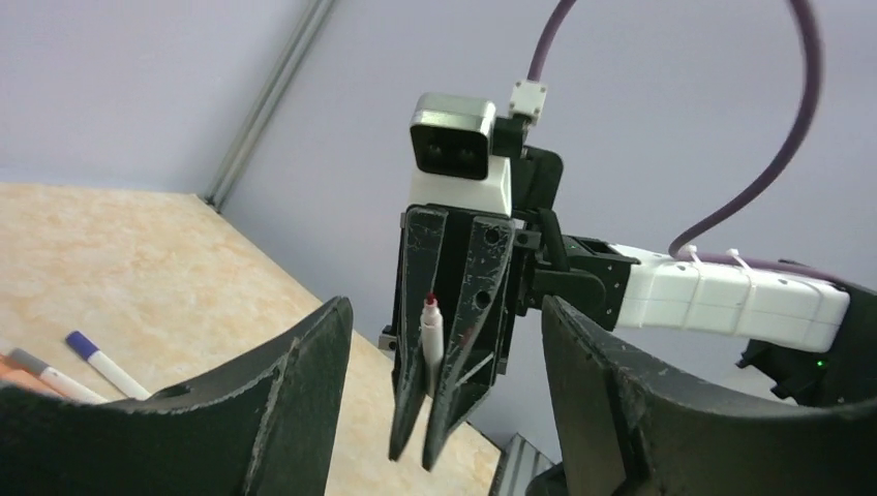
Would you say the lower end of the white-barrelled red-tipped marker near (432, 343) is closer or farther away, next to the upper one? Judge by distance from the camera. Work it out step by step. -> Ends: lower (433, 394); upper (431, 293)
Axis, upper to lower (right, down, forward): [0.02, 0.95, 0.31]
Result: farther away
